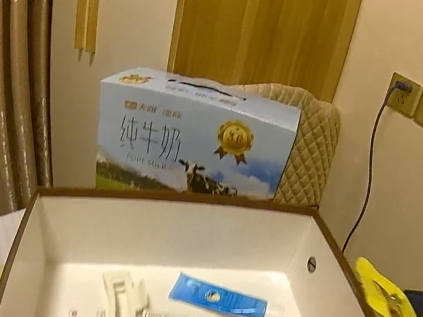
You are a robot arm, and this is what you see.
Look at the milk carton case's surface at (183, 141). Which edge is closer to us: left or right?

the right edge

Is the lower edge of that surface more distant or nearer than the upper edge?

more distant

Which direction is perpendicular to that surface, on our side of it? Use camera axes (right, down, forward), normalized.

(-0.25, 0.33, -0.91)

